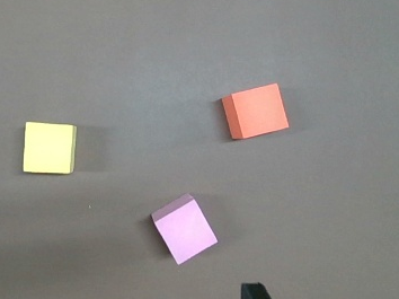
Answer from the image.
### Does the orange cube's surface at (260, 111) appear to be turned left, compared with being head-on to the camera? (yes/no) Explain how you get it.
Normal (right, down, forward): (0.16, 0.02, -0.99)
Result: No.

